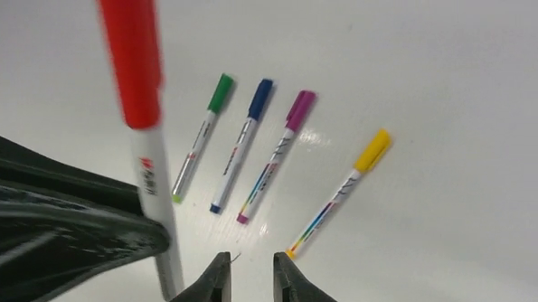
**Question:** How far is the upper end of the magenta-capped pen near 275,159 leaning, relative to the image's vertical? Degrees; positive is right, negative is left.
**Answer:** 27

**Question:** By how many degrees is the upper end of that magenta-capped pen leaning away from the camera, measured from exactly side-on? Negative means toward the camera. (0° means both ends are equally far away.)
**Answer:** 6

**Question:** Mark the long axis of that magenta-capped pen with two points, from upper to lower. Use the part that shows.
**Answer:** 310,91 and 242,223

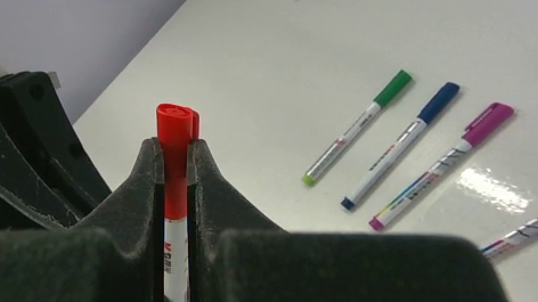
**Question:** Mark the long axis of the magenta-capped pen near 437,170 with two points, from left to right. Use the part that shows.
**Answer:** 374,229 and 506,104

